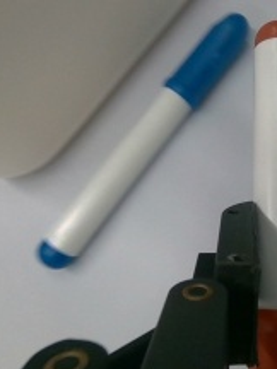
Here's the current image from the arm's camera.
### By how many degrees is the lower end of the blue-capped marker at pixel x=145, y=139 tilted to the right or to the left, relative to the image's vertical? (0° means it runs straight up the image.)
38° to the left

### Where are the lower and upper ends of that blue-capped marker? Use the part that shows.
x=47, y=265 and x=242, y=16

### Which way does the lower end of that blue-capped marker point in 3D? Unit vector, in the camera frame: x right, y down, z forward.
[-0.60, 0.80, 0.03]

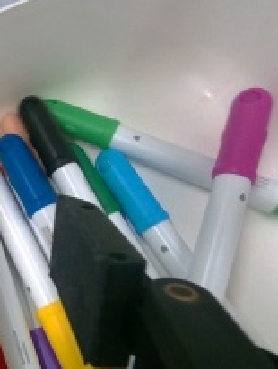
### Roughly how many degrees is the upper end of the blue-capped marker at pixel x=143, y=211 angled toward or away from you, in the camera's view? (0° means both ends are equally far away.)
6° away from me

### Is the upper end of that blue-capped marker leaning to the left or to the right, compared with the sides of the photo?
To the left

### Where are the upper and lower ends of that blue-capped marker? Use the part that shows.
x=102, y=151 and x=188, y=277

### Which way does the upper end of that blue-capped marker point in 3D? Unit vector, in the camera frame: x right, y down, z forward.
[-0.54, -0.83, 0.16]

